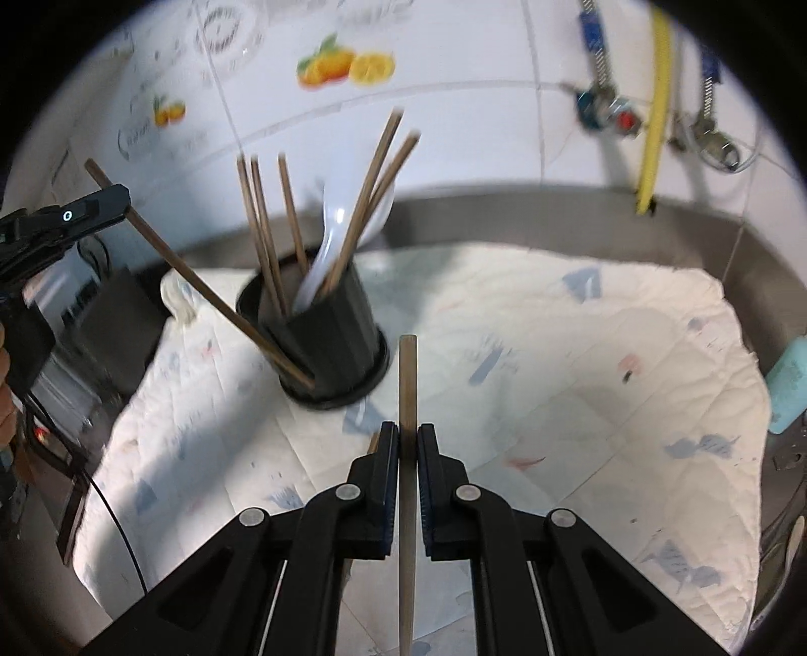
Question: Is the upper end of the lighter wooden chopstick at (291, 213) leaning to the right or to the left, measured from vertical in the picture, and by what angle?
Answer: Left by 12°.

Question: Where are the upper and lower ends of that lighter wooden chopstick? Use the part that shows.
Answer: (280, 153) and (305, 274)

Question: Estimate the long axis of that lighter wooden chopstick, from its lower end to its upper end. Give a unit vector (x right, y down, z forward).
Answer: (-0.27, -0.96, -0.01)

